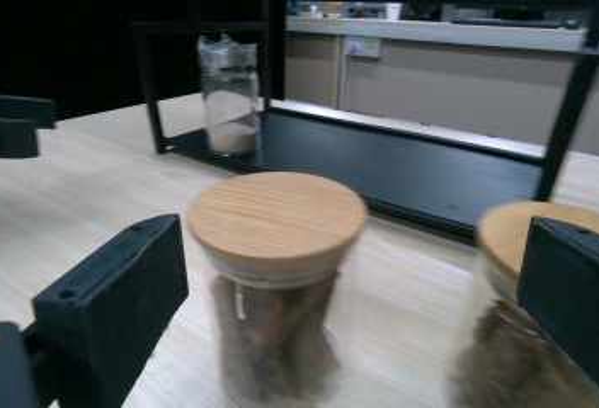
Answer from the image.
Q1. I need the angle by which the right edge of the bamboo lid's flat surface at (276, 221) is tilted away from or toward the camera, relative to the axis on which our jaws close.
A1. Away by 2°.

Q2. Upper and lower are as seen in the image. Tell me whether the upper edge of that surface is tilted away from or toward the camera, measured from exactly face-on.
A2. Away.

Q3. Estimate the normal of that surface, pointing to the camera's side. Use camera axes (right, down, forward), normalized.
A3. (0.01, -0.88, -0.47)

